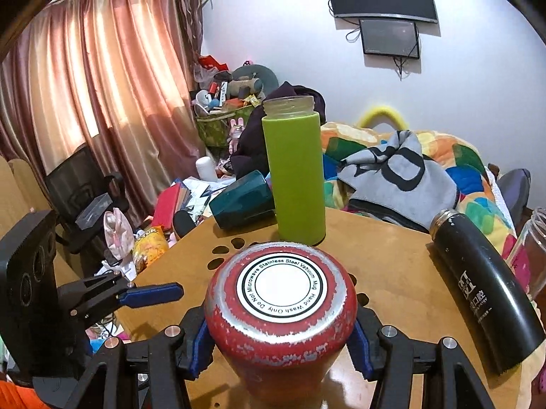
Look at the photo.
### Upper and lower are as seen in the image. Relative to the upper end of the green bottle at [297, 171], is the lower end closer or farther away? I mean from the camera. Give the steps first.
Ends: lower [302, 246]; upper [289, 97]
Axis, upper to lower (right, down, forward): (0.13, 0.86, 0.49)
Result: farther away

